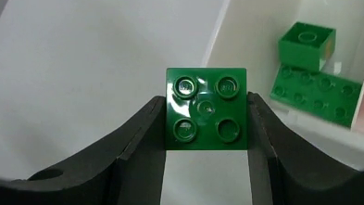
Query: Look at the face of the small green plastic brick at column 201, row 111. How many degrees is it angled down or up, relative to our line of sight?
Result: Down by 1°
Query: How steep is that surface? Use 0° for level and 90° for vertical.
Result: 30°
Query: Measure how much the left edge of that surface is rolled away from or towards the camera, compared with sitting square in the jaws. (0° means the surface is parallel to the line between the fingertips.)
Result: Towards by 2°
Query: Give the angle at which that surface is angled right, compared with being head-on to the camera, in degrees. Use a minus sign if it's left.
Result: -1
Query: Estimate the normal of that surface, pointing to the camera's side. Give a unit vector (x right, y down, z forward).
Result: (-0.07, 0.00, -1.00)
